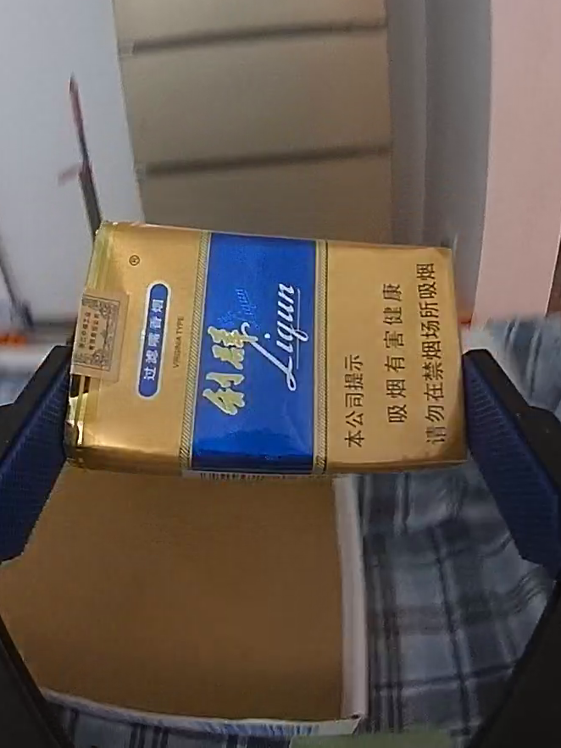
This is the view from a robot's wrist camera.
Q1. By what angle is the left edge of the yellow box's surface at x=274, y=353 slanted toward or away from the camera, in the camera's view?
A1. 4° toward

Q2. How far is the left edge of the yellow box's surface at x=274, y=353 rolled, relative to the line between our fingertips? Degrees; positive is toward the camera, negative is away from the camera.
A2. 2

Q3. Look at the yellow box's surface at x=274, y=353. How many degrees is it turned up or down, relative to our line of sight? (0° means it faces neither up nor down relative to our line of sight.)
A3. 16° up

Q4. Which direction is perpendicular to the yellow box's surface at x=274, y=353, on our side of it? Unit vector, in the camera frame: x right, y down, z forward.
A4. [0.07, -0.23, -0.97]

